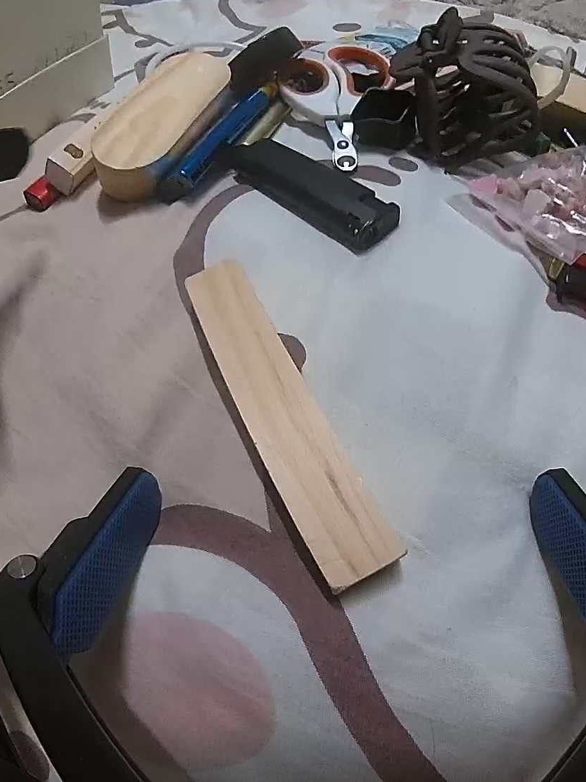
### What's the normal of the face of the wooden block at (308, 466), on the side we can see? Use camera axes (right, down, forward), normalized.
(-0.07, -0.47, -0.88)

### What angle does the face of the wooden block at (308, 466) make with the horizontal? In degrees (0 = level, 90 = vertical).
2°

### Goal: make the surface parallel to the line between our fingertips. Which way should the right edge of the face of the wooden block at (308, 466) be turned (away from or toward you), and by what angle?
turn it 2° toward me

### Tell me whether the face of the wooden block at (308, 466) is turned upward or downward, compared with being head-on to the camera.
up

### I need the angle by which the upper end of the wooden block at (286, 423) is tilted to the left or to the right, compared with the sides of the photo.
27° left

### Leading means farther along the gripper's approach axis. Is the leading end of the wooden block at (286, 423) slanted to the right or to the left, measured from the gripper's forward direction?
left

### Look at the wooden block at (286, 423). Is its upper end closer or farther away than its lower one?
farther away

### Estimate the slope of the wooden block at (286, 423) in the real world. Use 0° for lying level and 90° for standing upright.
2°

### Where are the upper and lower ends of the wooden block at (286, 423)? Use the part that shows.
(210, 267) and (370, 575)

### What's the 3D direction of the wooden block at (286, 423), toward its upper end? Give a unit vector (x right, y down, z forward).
(-0.42, -0.78, 0.45)

